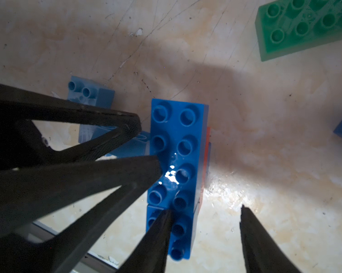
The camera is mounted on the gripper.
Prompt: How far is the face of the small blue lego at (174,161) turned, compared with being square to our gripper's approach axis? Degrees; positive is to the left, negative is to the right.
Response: 7

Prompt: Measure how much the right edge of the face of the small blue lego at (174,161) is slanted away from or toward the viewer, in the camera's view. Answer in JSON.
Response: {"direction": "toward", "degrees": 18}

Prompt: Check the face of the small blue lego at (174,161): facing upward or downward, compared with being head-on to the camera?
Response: Down.

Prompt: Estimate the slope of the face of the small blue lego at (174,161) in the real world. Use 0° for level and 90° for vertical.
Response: 3°.

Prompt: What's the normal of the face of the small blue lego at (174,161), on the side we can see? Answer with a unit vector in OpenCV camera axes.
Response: x=-0.33, y=0.09, z=-0.94

